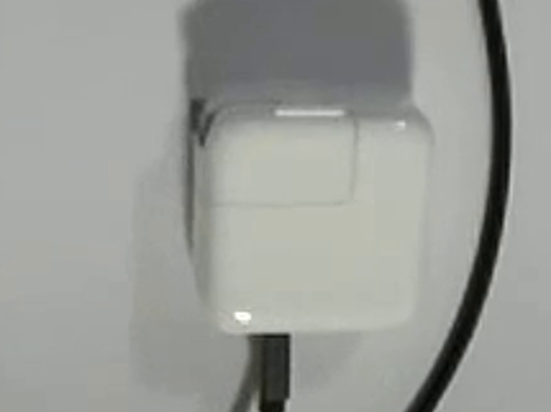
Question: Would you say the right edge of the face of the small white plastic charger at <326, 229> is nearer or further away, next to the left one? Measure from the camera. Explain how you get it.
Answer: Normal (right, down, forward): x=0.17, y=0.33, z=-0.93
Result: Further away

